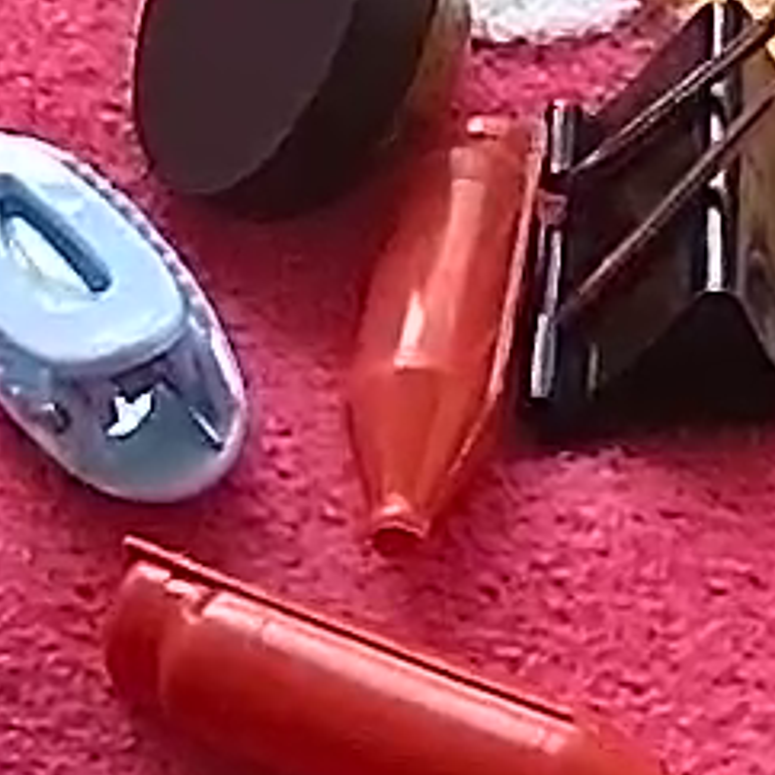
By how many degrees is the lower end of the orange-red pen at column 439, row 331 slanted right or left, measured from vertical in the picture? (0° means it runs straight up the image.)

Left by 13°.

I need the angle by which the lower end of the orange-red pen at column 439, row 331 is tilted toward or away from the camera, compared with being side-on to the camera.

Toward the camera by 46°.

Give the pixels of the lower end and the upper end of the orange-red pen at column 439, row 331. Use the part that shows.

column 391, row 553 and column 489, row 110

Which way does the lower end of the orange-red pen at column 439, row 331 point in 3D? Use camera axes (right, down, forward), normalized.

x=-0.17, y=0.70, z=-0.69

